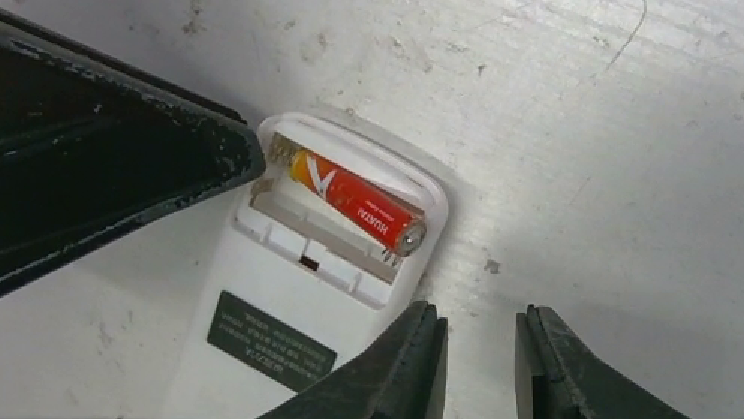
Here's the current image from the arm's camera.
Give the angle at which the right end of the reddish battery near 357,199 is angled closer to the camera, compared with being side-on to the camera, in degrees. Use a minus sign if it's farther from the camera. 38
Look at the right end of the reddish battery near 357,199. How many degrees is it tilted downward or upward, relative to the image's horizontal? 33° downward
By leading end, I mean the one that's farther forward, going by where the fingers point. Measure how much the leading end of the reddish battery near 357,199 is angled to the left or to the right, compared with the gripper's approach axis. 50° to the left
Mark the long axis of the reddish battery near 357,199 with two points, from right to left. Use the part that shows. 421,242 and 290,155
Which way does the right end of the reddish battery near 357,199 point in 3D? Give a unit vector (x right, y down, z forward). x=0.68, y=0.45, z=-0.59
